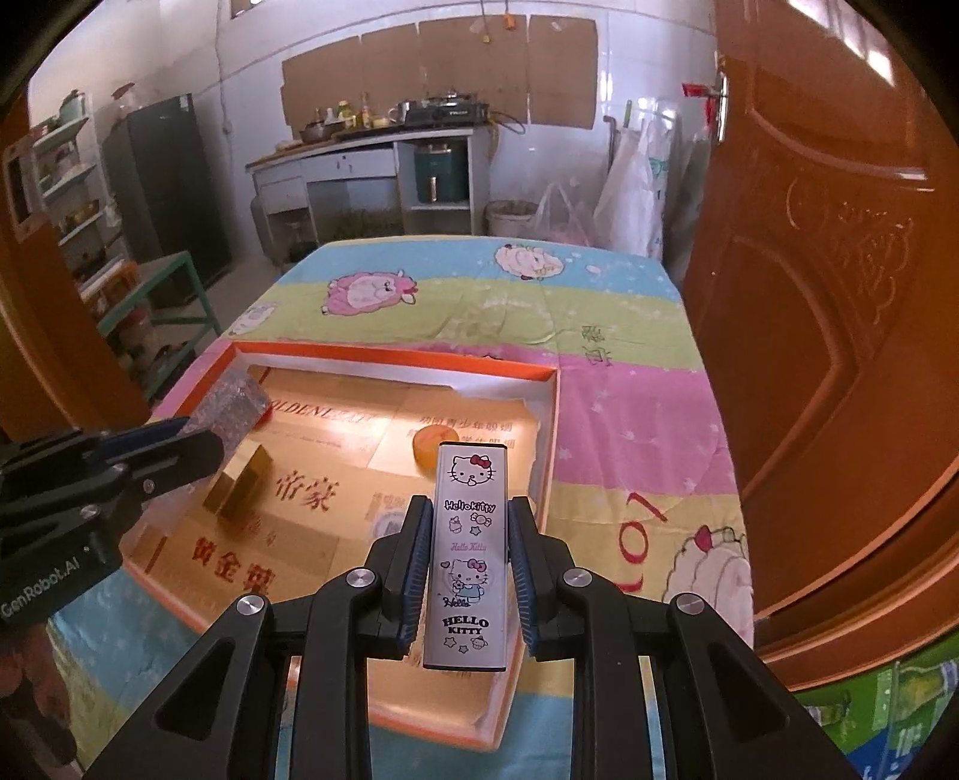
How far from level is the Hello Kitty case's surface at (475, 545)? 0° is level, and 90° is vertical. 7°
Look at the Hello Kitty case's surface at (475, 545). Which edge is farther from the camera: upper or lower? Upper
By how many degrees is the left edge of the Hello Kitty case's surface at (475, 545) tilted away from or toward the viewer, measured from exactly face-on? Toward by 2°
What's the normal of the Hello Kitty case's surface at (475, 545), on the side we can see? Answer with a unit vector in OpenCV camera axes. (0.04, -0.64, -0.76)
